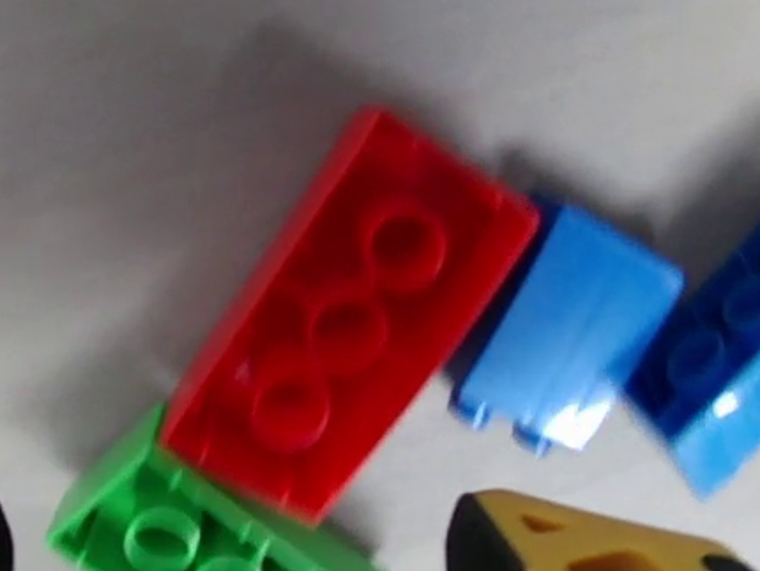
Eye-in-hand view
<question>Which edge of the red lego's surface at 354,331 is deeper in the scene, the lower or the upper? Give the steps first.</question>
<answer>Normal (right, down, forward): [0.11, 0.29, -0.95]
Result: lower</answer>
